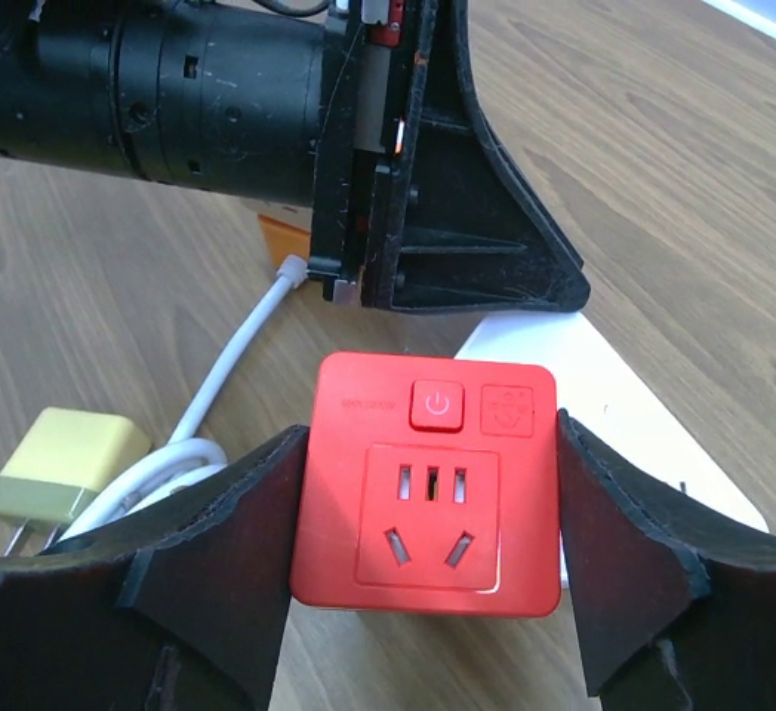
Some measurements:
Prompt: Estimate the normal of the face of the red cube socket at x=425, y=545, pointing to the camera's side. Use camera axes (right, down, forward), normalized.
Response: x=0.00, y=-0.28, z=-0.96

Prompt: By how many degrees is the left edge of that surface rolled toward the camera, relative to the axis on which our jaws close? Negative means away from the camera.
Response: 7

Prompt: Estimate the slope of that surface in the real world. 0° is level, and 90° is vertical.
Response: 18 deg.

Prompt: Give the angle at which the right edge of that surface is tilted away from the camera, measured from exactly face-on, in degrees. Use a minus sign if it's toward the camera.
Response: 4

